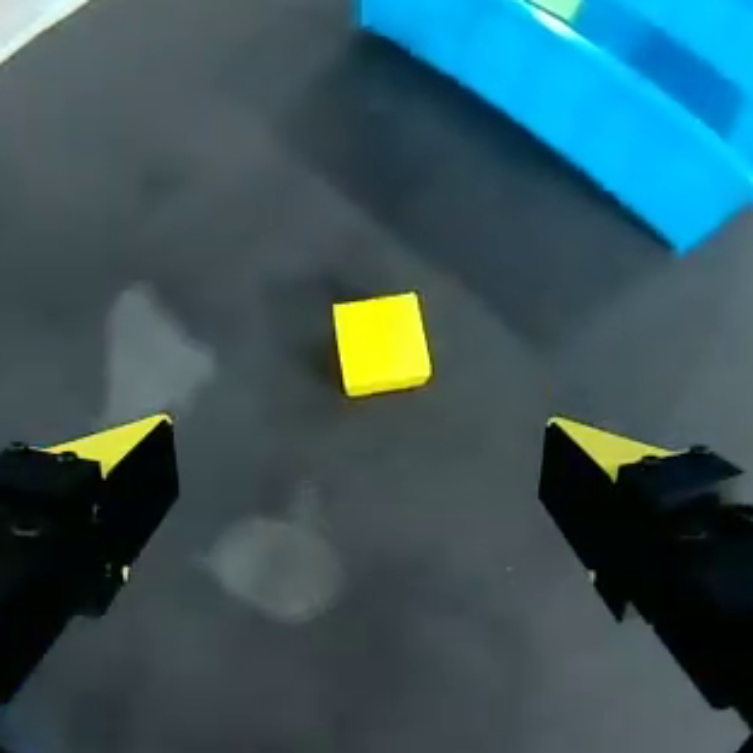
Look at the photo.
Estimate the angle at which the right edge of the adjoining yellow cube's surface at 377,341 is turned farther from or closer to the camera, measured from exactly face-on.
Farther from the camera by 3°
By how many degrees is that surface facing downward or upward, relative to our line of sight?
Upward by 11°
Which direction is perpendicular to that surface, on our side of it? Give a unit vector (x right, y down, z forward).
x=0.05, y=-0.13, z=-0.99
